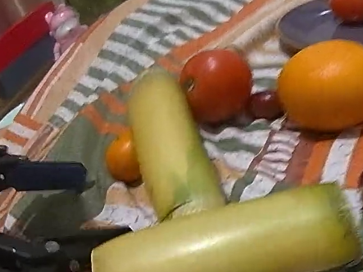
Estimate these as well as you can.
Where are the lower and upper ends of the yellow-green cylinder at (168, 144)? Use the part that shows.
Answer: (192, 218) and (149, 69)
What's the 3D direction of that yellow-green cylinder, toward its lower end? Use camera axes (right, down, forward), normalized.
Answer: (0.24, 0.68, -0.69)
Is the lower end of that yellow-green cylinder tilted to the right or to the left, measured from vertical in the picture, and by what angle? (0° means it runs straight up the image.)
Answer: right by 16 degrees
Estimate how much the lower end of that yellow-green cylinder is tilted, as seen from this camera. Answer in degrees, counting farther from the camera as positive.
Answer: -46
